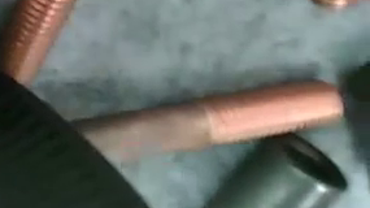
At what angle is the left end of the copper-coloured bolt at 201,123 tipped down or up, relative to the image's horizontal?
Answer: 10° down.
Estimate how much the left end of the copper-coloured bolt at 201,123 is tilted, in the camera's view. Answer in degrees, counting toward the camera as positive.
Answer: 22
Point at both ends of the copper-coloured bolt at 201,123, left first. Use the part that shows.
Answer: 78,144 and 341,98
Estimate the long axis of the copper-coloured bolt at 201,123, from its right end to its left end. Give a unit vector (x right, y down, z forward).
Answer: x=-0.92, y=0.20, z=-0.35
